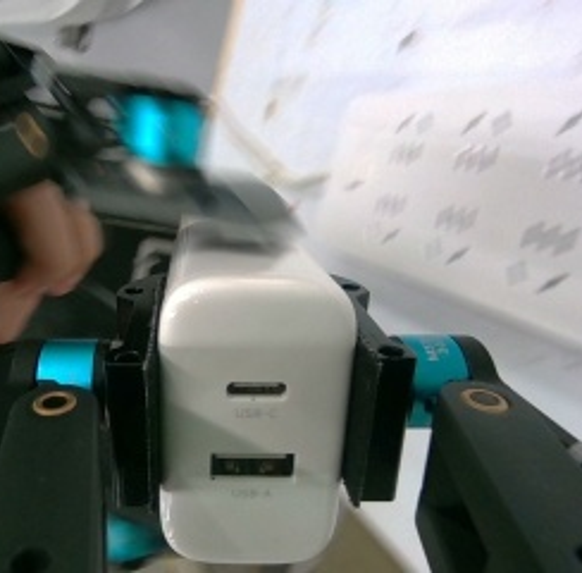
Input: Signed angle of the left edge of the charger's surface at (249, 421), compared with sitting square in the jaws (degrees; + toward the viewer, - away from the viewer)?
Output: 0
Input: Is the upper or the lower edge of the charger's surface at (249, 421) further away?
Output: The lower edge
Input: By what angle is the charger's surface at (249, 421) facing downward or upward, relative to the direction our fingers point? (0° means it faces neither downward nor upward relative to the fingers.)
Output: Upward by 3°
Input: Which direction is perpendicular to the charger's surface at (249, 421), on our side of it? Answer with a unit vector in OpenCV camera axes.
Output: (0.19, 0.25, -0.95)
